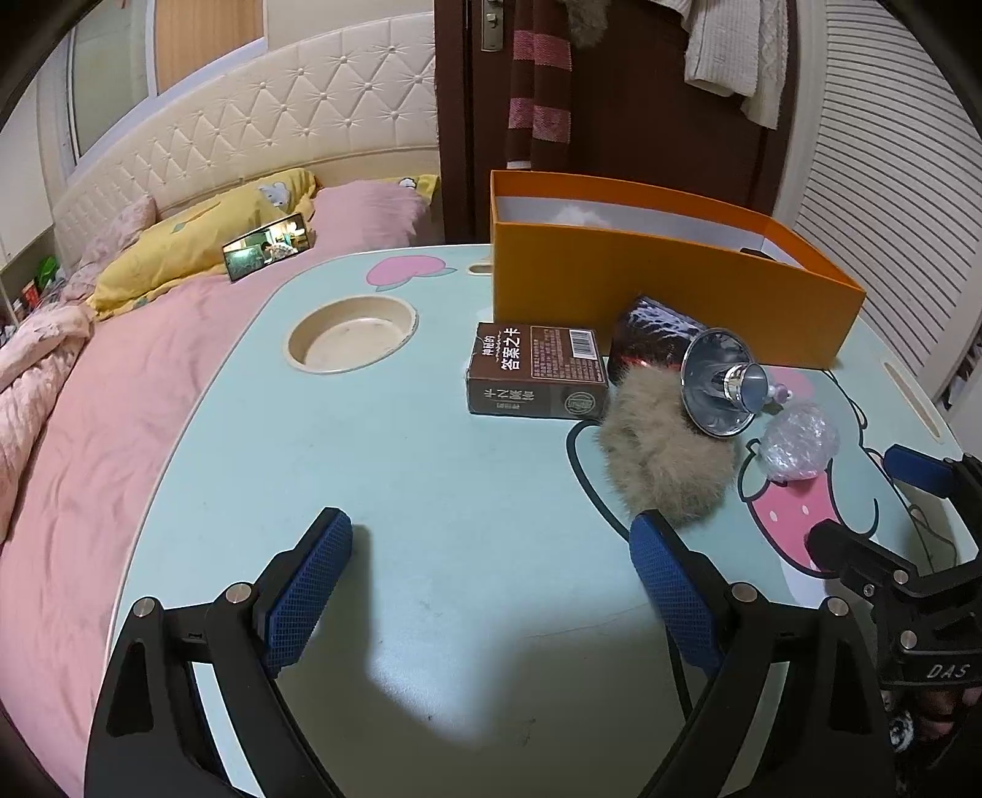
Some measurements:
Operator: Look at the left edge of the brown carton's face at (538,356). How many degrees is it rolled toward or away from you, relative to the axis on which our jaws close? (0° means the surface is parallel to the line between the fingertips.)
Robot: 0°
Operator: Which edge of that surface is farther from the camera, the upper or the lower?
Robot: upper
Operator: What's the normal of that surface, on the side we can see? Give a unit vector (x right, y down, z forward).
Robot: [0.02, -0.69, -0.72]
